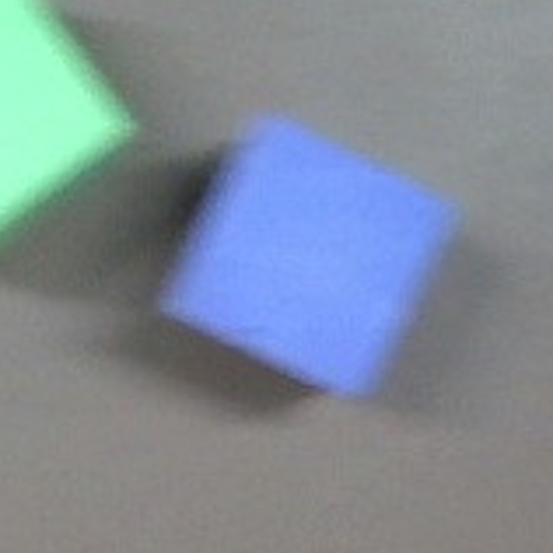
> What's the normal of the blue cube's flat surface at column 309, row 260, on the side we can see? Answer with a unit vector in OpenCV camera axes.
(0.12, -0.02, -0.99)
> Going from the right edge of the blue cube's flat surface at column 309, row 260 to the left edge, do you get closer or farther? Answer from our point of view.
closer
